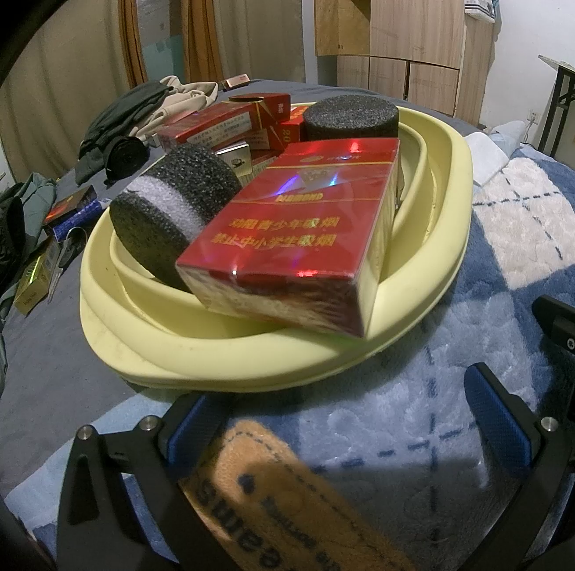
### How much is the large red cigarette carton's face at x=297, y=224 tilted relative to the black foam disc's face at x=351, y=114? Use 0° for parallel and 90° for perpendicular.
12°

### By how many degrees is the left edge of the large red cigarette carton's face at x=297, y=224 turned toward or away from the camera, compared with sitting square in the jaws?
6° away from the camera

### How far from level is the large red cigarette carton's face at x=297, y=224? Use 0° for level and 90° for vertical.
6°

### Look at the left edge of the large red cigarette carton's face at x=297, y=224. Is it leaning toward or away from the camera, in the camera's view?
Away from the camera

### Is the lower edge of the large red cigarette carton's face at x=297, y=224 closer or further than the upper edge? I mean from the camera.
Closer

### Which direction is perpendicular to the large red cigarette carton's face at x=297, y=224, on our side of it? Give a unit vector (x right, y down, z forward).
[-0.26, -0.65, -0.72]

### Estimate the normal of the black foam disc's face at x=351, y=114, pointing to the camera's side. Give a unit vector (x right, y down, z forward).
[-0.19, -0.50, -0.85]

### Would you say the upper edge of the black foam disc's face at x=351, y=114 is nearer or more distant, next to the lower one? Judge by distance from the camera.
More distant

